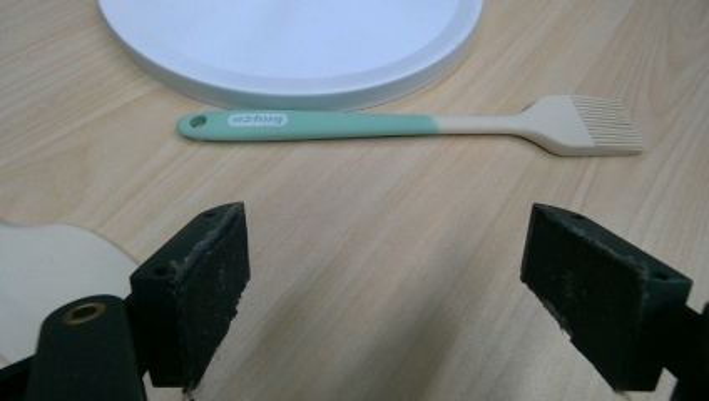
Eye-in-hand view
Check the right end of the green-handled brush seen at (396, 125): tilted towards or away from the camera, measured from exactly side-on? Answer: away
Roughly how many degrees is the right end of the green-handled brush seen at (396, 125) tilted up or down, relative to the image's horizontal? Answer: 0°
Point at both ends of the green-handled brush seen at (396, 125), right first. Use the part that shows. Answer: (649, 124) and (176, 128)
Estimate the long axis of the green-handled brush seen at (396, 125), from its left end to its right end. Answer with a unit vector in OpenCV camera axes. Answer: x=1.00, y=-0.03, z=0.09
